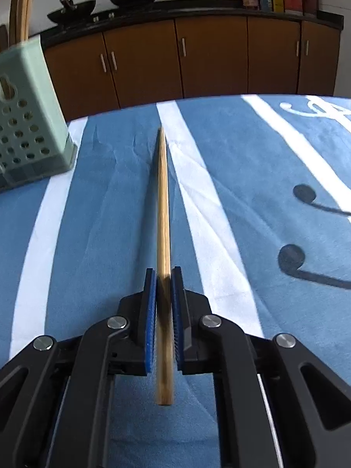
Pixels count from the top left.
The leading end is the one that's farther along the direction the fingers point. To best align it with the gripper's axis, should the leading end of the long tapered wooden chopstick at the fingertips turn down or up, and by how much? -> turn it down by 32 degrees
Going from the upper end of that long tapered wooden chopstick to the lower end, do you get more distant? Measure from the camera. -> no
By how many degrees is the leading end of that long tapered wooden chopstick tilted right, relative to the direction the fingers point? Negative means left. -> -1
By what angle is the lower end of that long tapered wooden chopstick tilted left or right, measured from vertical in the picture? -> right by 1 degree
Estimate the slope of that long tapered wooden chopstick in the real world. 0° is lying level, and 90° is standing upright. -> 2 degrees
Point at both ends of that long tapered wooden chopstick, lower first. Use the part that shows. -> column 166, row 405 and column 162, row 127
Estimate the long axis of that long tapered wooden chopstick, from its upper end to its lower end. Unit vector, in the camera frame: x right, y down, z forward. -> (0.04, 0.78, -0.63)
